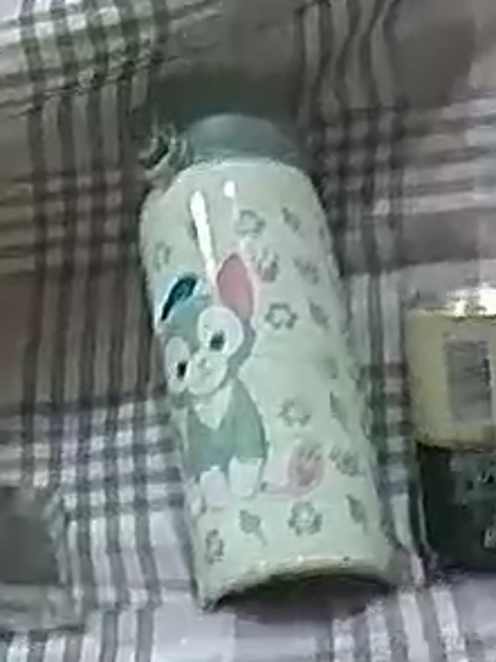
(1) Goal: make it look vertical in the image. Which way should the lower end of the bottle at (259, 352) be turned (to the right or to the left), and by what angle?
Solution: Turn it 8 degrees to the left
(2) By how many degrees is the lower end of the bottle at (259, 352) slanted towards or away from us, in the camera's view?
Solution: 26 degrees towards us
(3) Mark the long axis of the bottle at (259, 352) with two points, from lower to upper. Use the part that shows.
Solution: (292, 599) and (221, 108)
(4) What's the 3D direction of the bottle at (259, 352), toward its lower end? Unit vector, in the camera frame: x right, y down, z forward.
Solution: (0.11, 0.89, -0.45)
